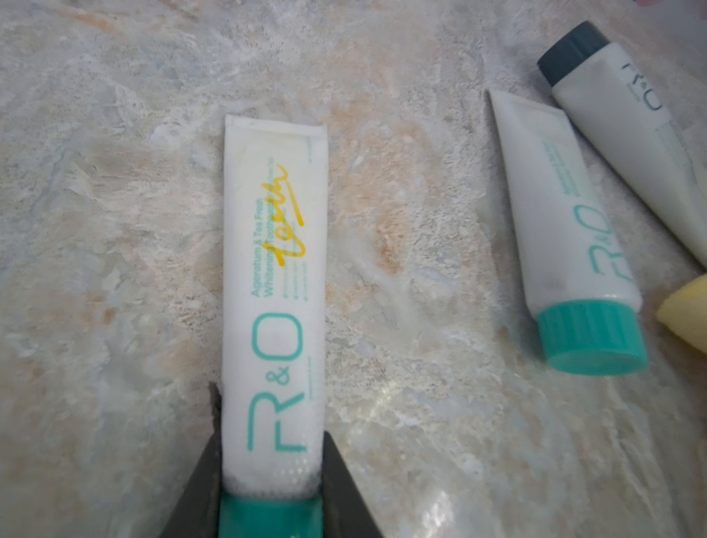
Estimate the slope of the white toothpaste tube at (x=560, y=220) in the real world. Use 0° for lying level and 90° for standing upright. 8 deg
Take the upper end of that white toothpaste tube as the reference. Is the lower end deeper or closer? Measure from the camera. closer
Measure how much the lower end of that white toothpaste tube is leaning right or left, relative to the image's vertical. right by 17 deg
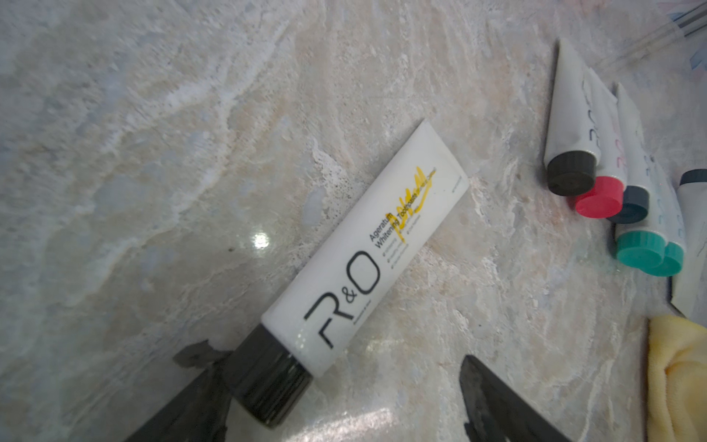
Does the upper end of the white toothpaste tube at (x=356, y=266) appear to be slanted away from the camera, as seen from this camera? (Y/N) Y
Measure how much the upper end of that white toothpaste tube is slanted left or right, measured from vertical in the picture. right by 37 deg
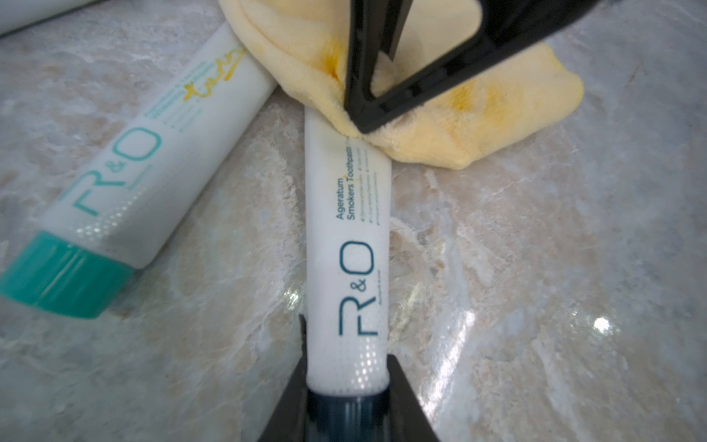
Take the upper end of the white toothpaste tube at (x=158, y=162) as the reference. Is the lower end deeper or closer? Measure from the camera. closer
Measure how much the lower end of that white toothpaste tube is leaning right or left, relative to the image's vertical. left by 37 deg
